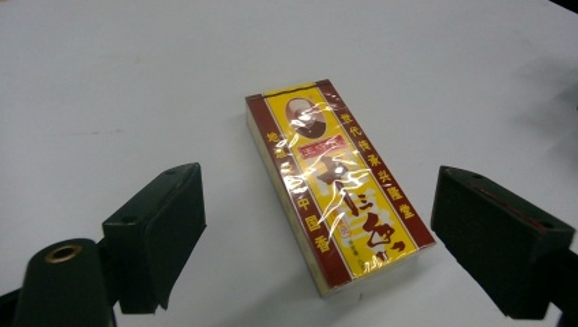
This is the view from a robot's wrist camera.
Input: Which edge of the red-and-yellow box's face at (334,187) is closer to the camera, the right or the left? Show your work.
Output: Normal (right, down, forward): x=0.08, y=-0.54, z=-0.84
Result: The left edge
